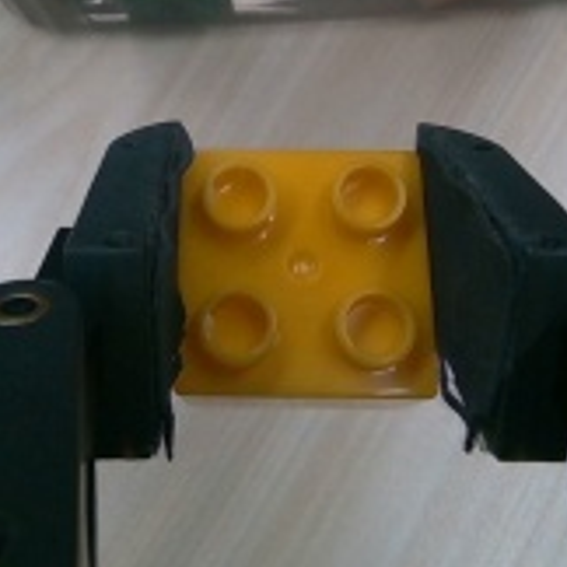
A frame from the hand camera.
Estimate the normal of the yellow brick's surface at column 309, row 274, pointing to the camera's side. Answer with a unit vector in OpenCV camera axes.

[0.07, -0.17, -0.98]

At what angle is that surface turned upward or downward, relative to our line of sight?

11 degrees up

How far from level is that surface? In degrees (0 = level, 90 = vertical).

7 degrees

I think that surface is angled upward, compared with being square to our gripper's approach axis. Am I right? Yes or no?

yes

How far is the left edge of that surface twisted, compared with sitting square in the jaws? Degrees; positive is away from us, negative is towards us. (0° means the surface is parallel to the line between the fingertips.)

0

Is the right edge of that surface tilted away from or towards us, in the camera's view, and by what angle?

6 degrees away

